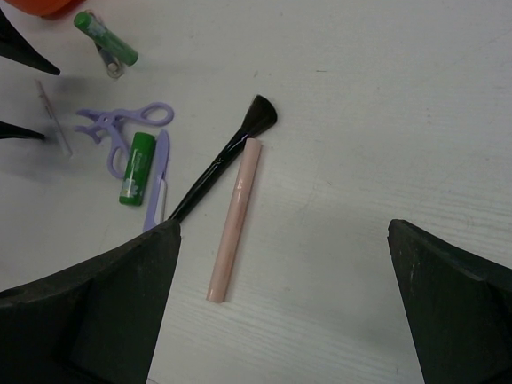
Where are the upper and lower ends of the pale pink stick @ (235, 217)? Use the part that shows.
(255, 139) and (214, 302)

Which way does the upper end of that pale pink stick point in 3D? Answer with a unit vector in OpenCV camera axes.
x=0.23, y=-0.96, z=0.15

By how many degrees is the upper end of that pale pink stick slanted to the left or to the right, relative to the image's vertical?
14° to the right

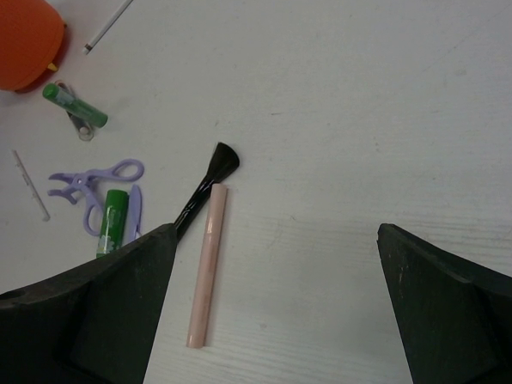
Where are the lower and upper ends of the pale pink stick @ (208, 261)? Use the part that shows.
(195, 348) and (219, 184)

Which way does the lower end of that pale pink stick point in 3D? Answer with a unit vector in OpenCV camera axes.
x=-0.11, y=0.96, z=-0.27

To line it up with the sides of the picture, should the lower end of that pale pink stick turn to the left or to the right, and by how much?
Turn it 9° to the right

